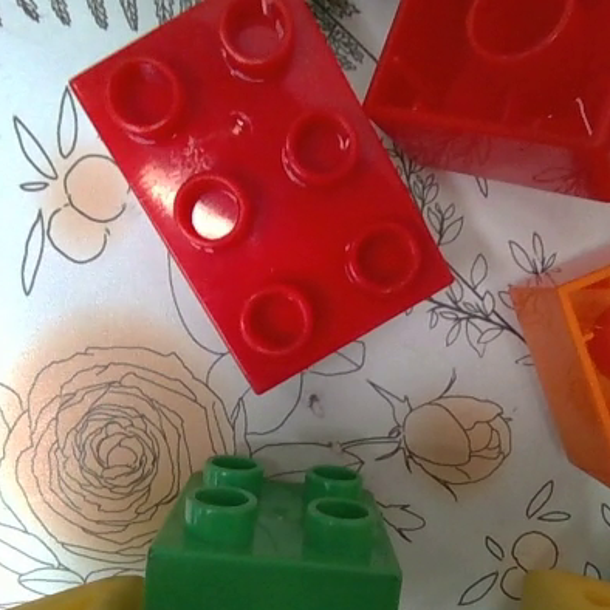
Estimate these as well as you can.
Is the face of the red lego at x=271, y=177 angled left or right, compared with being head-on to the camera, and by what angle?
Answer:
left by 3°
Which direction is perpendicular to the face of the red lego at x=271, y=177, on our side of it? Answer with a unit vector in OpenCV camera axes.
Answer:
[-0.01, -0.01, -1.00]
